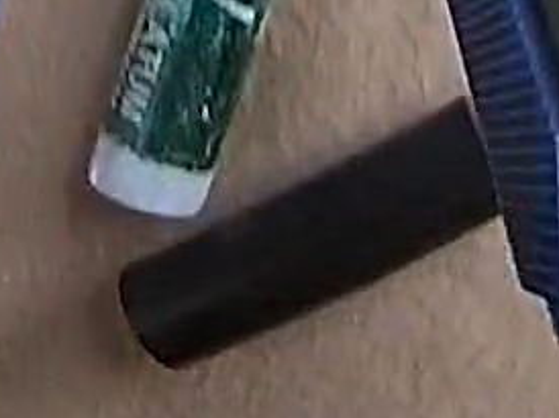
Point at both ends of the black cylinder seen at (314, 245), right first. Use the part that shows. (493, 148) and (130, 331)
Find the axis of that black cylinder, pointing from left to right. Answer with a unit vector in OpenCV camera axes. x=0.86, y=-0.46, z=-0.23
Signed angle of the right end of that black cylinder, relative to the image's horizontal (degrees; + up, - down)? 27
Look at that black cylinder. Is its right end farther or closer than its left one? closer
